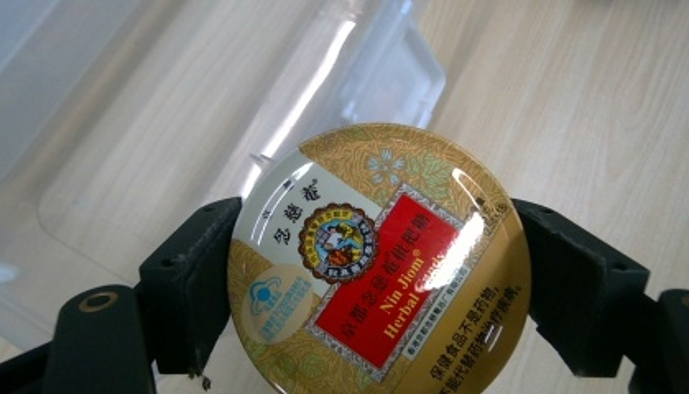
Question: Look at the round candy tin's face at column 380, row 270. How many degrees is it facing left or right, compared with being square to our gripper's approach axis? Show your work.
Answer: Normal (right, down, forward): x=0.00, y=-0.07, z=-1.00
Fingers: x=-0.01, y=-0.30, z=0.95
Result: 1 deg left

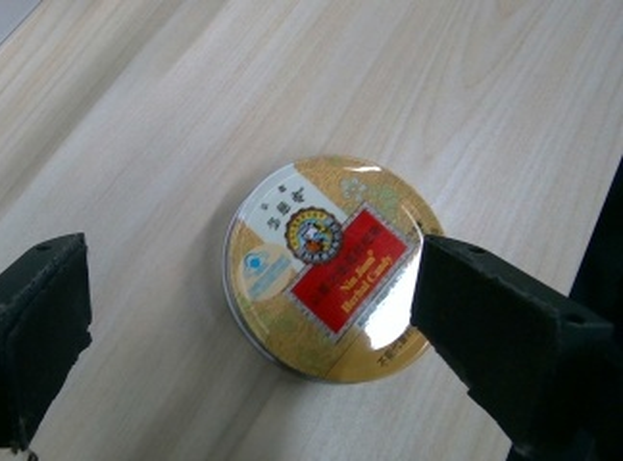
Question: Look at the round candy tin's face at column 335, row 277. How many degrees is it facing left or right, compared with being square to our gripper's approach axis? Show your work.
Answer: Normal (right, down, forward): x=0.29, y=-0.25, z=-0.93
Fingers: x=-0.21, y=-0.30, z=0.93
Result: 5 deg right

